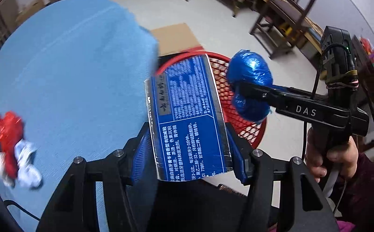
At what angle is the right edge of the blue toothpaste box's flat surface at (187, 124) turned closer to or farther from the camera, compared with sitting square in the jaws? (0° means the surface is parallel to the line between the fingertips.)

Closer by 14°.

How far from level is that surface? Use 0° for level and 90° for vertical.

21°.

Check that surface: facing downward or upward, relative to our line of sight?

Up.

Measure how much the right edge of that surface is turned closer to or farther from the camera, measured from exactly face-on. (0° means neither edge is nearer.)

Closer by 13°.

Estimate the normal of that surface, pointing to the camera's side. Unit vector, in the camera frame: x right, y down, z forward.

(-0.22, -0.22, -0.95)

